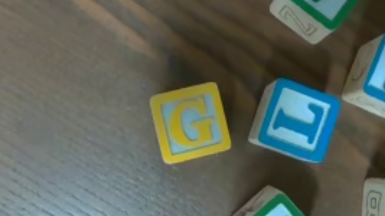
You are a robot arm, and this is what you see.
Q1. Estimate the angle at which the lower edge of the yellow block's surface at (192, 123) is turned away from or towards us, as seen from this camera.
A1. towards by 2 degrees

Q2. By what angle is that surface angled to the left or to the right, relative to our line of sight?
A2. right by 2 degrees

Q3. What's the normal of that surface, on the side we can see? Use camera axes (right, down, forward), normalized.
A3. [0.03, -0.07, -1.00]

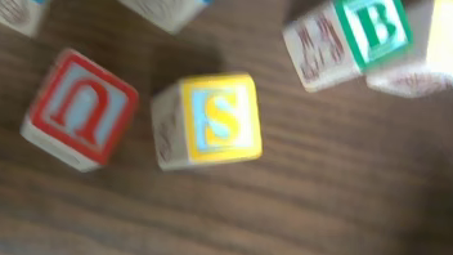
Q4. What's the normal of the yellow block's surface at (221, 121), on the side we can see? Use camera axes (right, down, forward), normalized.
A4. [0.50, -0.15, -0.85]

